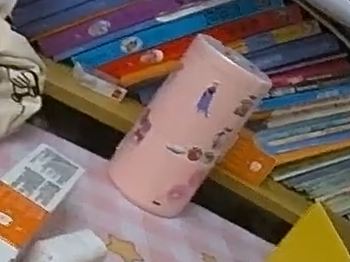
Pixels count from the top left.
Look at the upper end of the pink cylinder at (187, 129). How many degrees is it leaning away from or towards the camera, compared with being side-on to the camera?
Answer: towards the camera by 14°
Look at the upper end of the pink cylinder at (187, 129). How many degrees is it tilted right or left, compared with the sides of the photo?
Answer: right by 34°
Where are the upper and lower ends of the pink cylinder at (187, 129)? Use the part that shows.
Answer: (239, 54) and (137, 204)
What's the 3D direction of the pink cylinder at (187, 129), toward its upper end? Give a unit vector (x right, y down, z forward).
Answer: [0.53, -0.81, -0.26]
